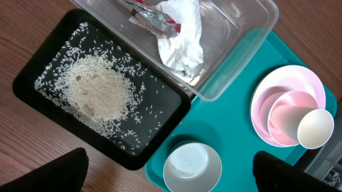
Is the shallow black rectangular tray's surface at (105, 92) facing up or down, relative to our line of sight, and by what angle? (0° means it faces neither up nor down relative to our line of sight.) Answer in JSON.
{"direction": "down", "degrees": 7}

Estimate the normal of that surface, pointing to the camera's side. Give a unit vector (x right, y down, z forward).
x=0.15, y=0.14, z=-0.98

